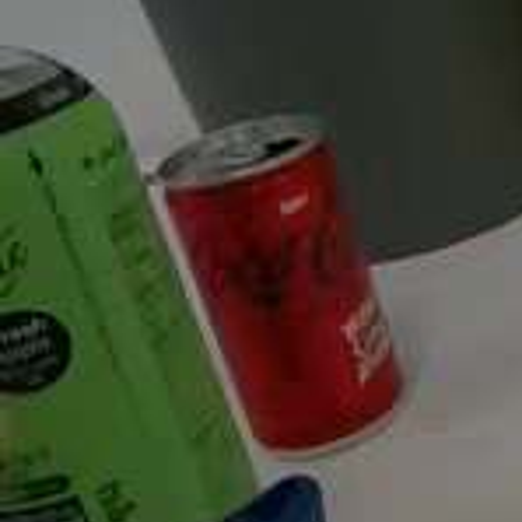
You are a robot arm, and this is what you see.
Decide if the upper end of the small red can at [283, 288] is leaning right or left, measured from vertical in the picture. left
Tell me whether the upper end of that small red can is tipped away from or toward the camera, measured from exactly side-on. toward the camera
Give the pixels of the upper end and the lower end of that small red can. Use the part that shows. [233, 128] and [334, 448]
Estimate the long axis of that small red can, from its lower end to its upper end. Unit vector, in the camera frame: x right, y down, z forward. [-0.28, -0.89, -0.37]
